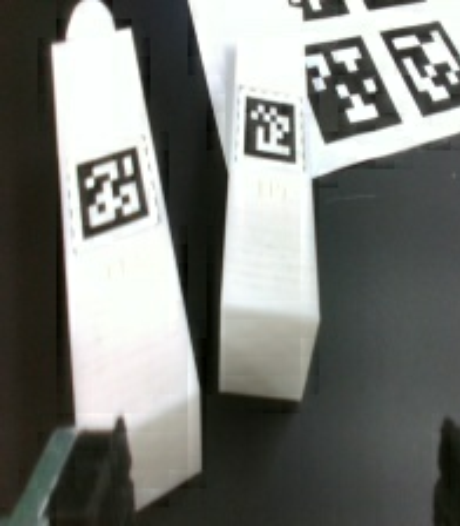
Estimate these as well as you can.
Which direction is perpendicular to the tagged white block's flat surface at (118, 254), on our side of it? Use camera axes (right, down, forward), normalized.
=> x=0.02, y=-0.63, z=-0.78
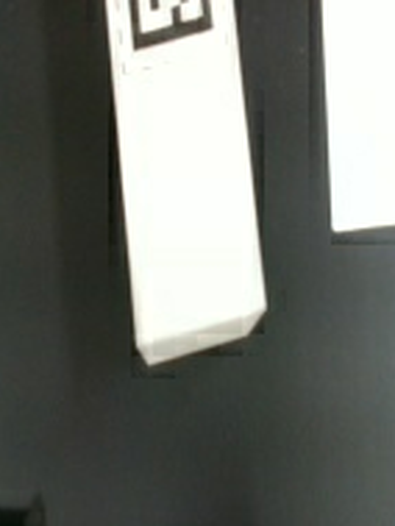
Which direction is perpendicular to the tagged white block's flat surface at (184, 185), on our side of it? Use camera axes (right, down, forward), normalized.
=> x=0.03, y=-0.23, z=-0.97
